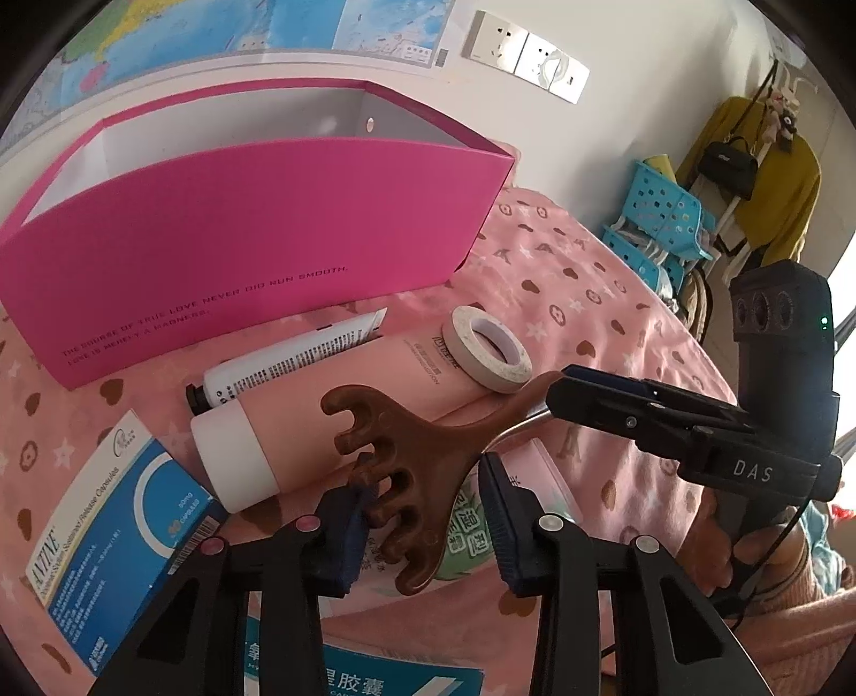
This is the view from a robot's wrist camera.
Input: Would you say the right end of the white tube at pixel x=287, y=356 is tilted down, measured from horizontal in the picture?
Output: no
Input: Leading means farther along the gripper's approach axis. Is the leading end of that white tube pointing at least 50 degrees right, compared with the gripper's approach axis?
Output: yes
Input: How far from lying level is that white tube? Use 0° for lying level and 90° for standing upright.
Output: 5 degrees
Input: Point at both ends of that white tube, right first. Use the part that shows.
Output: x=389, y=318 and x=187, y=399
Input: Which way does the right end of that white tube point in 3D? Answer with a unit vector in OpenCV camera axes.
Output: [0.82, -0.33, 0.46]
